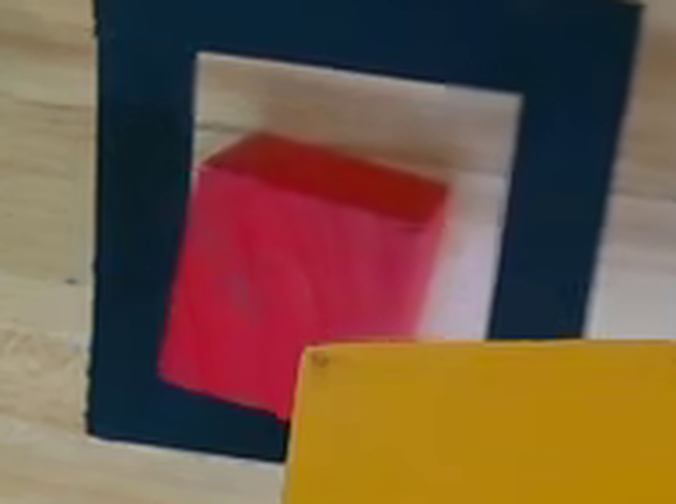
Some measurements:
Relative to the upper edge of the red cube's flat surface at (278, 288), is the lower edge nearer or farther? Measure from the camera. Farther.
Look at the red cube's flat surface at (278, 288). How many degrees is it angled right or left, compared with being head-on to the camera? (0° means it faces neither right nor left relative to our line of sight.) 17° left.
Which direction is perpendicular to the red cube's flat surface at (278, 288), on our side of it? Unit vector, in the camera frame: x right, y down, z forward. (-0.25, 0.15, -0.96)
